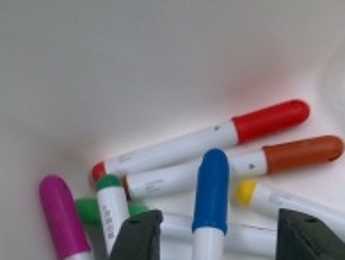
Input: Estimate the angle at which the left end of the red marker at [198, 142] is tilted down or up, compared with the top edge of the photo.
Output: 17 deg down
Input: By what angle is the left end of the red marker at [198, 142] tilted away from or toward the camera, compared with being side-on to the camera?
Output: 4 deg toward
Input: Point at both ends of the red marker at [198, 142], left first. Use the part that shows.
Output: [93, 174] and [309, 109]
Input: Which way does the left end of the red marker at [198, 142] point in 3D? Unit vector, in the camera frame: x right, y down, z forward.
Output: [-0.96, 0.29, -0.01]
